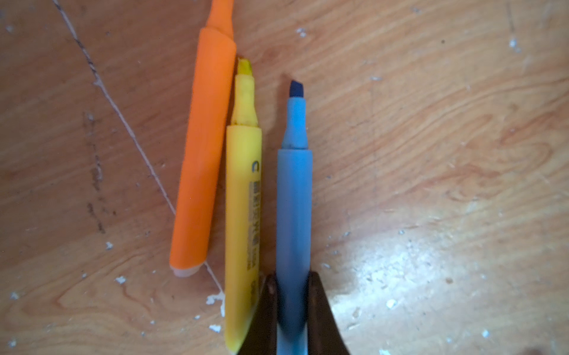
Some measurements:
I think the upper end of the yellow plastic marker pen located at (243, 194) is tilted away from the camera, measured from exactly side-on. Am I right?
No
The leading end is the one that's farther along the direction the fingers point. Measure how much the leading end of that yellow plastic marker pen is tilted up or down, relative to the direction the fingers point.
Up by 68°
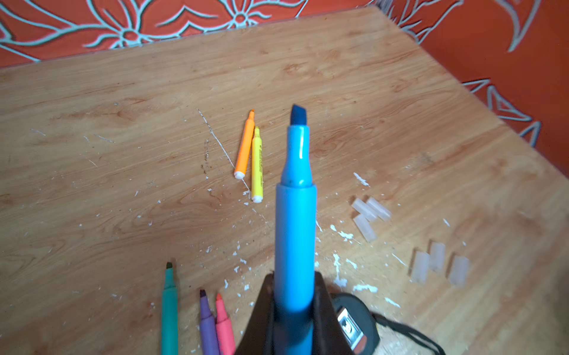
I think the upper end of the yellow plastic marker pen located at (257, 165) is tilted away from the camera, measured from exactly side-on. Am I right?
Yes
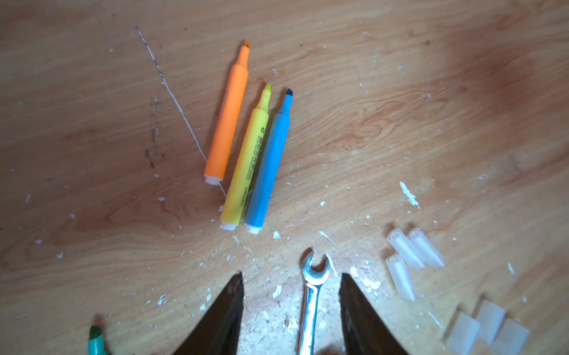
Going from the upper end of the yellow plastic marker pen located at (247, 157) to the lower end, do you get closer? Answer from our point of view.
Yes
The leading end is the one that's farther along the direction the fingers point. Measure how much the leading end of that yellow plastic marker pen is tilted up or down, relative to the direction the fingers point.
Up by 56°
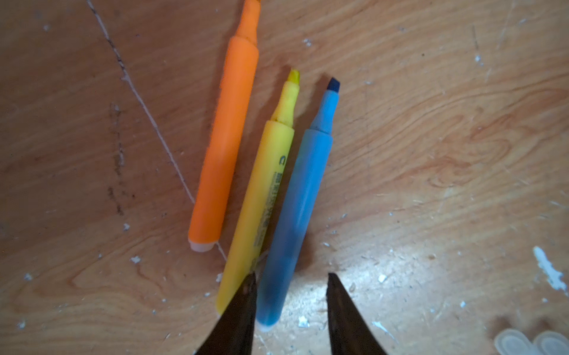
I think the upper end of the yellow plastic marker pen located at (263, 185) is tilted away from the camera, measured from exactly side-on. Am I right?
No
